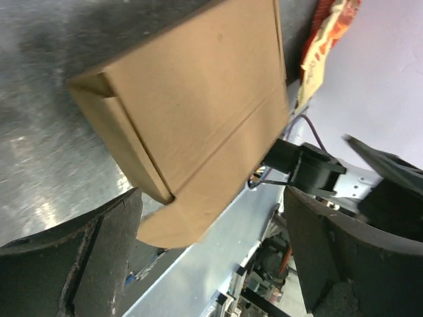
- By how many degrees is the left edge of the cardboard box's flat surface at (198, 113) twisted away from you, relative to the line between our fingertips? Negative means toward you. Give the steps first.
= Normal (right, down, forward): [0.77, 0.18, -0.61]
Line between the fingertips: [1.00, -0.01, -0.01]
Result: -51
